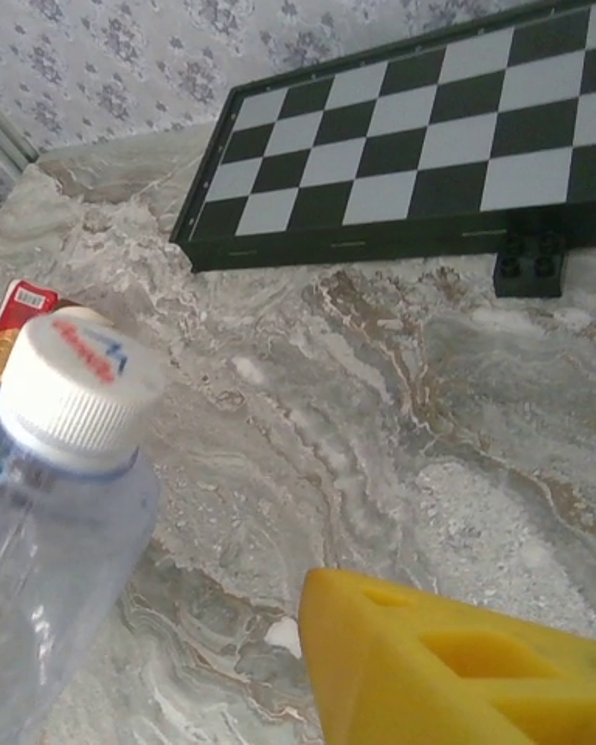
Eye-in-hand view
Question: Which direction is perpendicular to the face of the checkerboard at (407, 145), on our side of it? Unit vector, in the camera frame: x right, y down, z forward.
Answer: [-0.32, -0.50, -0.81]

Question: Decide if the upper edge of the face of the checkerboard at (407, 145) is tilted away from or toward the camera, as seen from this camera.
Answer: Away

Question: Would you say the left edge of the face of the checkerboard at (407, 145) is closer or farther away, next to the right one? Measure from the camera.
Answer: Farther away

